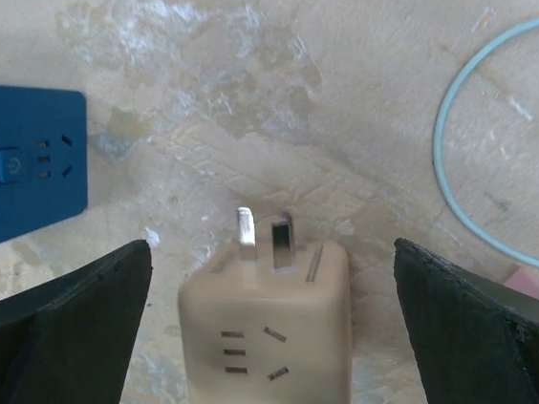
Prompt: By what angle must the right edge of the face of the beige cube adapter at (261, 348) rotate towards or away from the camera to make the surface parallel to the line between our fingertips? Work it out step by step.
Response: Normal (right, down, forward): (-0.20, 0.20, -0.96)
Line between the fingertips: (1.00, 0.00, -0.01)
Result: turn it 11° away from the camera

